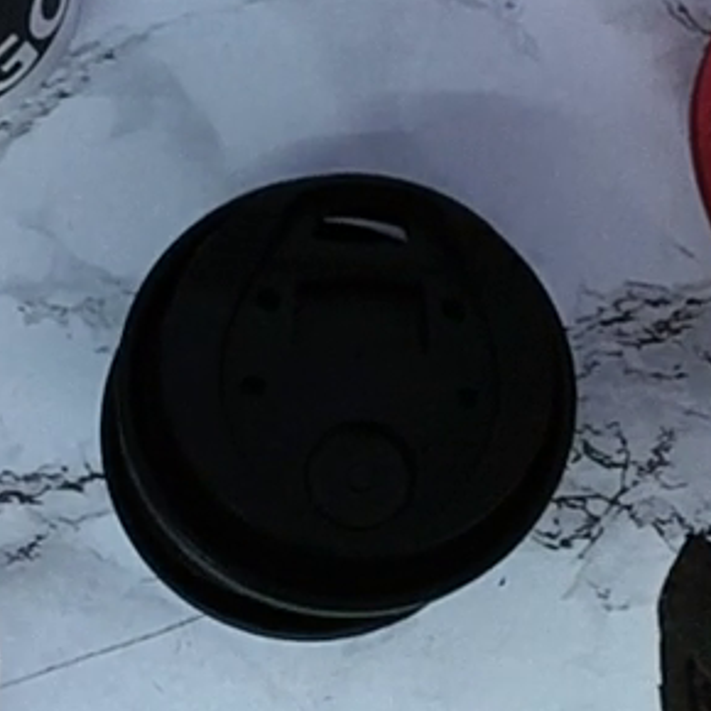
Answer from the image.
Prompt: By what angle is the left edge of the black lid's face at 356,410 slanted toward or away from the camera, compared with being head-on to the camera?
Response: 8° toward the camera

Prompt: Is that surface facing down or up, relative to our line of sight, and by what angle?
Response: 10° up

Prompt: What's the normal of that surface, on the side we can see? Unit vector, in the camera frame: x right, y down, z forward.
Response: [0.14, -0.23, -0.96]

